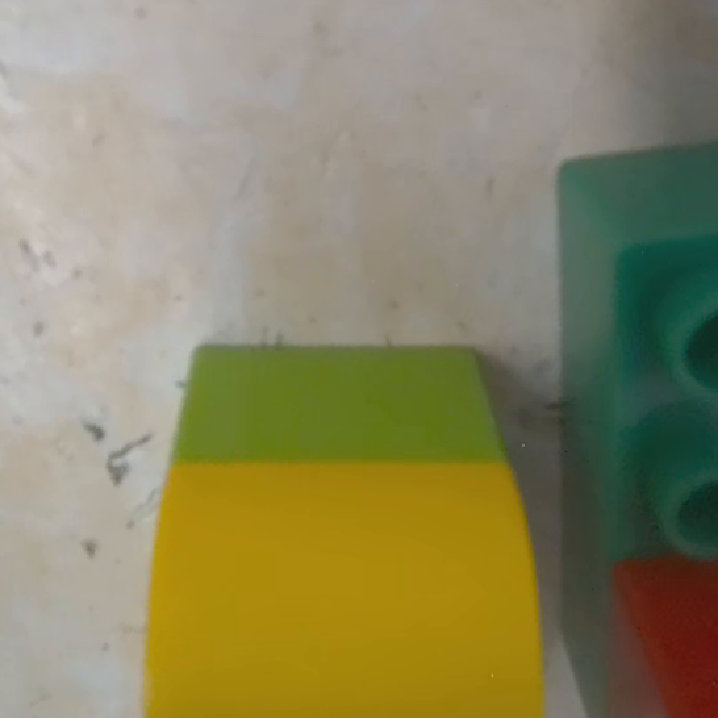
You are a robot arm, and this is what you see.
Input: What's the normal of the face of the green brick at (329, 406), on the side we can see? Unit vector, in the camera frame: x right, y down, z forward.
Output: [0.02, -0.70, -0.71]
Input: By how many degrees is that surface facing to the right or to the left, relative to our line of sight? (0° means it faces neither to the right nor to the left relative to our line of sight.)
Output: 0 degrees.
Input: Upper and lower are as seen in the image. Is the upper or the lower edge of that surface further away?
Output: The upper edge.
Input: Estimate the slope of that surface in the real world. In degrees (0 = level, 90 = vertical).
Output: 77 degrees.
